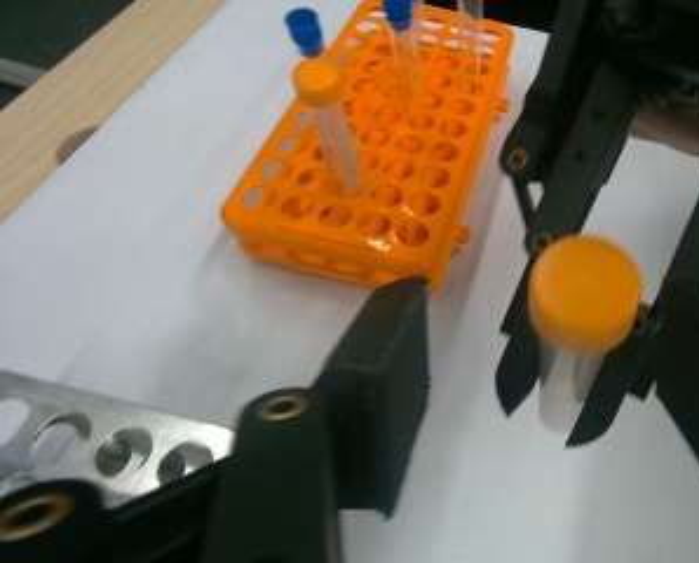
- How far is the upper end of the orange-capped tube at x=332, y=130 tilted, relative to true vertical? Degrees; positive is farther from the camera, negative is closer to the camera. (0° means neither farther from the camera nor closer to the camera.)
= -6
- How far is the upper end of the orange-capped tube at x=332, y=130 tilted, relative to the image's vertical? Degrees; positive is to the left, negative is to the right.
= 16
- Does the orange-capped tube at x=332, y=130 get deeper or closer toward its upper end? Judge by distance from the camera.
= closer
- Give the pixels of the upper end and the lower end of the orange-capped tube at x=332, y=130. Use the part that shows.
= x=312, y=60 and x=351, y=195
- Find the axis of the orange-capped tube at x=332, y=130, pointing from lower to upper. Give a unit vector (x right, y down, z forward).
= (-0.17, -0.43, -0.89)
